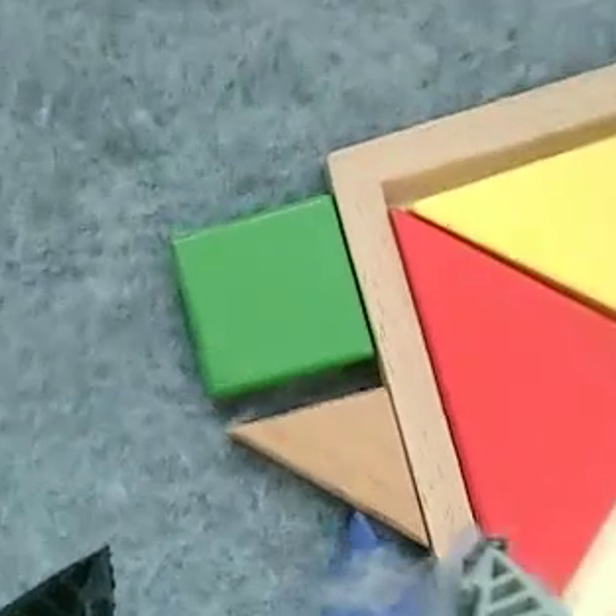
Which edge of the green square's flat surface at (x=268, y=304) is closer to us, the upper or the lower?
Lower

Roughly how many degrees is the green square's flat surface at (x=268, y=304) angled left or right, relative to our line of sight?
1 degree right

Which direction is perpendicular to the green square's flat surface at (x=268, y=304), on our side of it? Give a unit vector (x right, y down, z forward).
(0.06, -0.17, -0.98)

